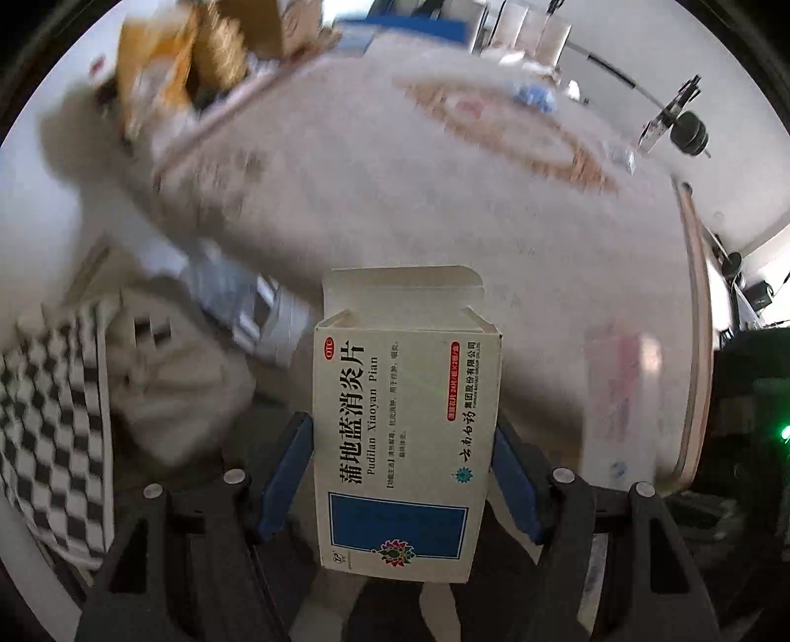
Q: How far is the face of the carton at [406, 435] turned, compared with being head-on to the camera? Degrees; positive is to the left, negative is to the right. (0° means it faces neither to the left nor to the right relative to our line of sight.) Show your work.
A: Normal (right, down, forward): (-0.15, -0.11, -0.98)
Result: 7
